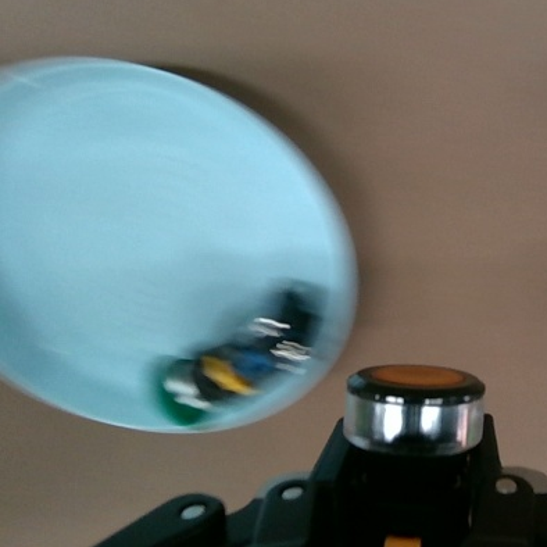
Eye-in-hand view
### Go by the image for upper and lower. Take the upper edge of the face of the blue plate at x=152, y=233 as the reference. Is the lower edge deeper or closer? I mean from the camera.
Deeper.

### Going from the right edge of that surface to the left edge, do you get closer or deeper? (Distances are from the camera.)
Deeper.

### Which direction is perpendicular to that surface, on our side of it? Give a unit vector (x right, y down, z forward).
(-0.21, 0.43, -0.88)

